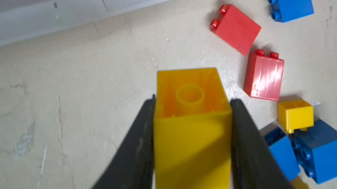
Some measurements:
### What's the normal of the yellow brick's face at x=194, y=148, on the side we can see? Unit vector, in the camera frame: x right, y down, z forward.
x=0.00, y=0.55, z=-0.83

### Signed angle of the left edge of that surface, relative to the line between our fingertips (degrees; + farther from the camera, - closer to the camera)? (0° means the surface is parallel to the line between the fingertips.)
-6

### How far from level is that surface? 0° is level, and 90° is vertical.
12 degrees.

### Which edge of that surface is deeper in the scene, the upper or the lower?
The lower edge.

